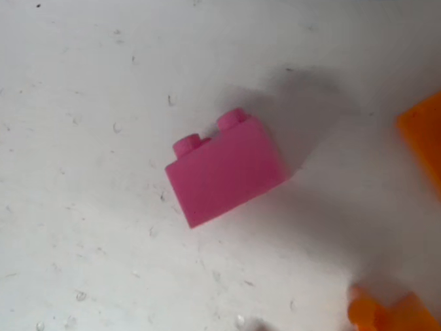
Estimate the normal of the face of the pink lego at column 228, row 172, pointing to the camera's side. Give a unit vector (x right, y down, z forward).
(-0.21, 0.05, -0.98)
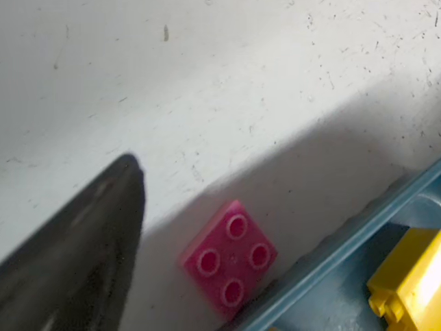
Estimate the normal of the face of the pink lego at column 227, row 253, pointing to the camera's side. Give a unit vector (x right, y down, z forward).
(0.21, -0.03, -0.98)
